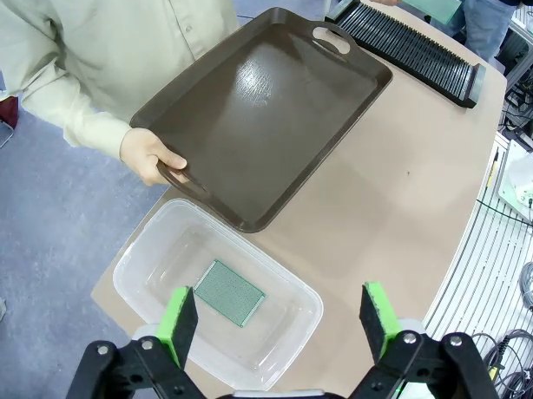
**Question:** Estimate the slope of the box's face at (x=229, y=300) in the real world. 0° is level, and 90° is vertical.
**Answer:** 0°

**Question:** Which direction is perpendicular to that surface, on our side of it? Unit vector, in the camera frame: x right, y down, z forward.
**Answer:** (0.00, -0.29, -0.96)

